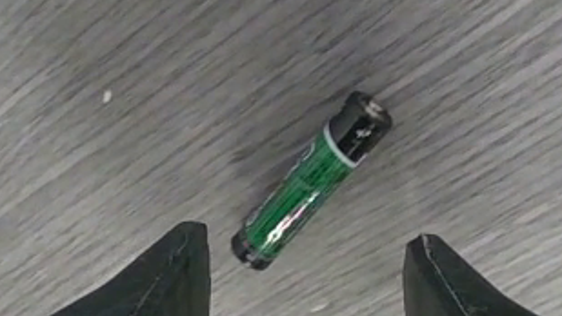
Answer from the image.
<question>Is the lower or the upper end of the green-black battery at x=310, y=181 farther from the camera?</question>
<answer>lower</answer>
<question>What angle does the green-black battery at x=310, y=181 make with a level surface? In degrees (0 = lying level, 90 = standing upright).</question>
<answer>2°</answer>
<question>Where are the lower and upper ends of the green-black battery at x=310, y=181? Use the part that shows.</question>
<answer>x=239, y=259 and x=380, y=104</answer>
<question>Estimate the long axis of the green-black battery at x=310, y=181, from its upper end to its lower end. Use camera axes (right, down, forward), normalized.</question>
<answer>(-0.60, 0.69, 0.40)</answer>
